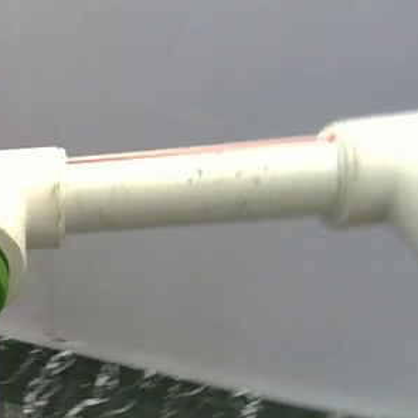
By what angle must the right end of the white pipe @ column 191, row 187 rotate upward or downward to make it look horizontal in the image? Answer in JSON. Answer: {"turn": "down", "degrees": 5}
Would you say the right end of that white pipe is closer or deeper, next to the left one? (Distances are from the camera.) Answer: deeper
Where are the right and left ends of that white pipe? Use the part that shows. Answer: column 337, row 174 and column 63, row 199
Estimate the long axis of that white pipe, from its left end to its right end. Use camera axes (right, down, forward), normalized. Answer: [0.96, -0.05, 0.27]
